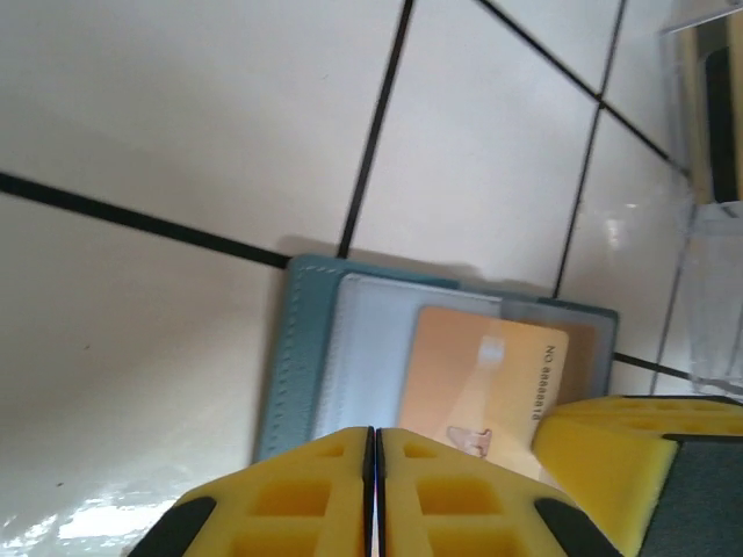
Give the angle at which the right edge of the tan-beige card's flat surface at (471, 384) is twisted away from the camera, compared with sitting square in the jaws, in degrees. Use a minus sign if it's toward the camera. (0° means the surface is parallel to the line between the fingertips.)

25

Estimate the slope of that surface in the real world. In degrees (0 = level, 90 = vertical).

9 degrees

